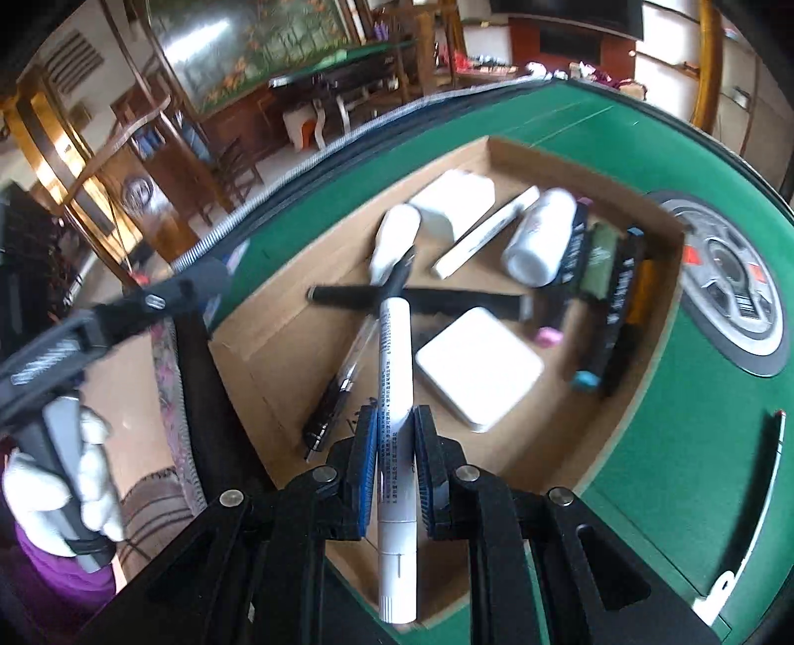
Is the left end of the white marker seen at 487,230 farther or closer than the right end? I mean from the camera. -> closer
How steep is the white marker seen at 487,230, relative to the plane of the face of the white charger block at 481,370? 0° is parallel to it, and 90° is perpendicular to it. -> 1 degree
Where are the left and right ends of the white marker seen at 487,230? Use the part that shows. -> 436,274 and 538,188
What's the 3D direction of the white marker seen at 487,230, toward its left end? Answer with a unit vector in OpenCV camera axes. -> x=-0.72, y=0.64, z=-0.24
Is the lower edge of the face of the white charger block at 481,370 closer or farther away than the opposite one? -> closer
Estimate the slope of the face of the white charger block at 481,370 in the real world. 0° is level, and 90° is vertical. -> 2 degrees
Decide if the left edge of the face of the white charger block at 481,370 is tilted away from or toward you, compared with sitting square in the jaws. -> away
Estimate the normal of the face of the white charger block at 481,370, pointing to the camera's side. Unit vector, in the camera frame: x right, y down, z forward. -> x=-0.19, y=-0.51, z=-0.84
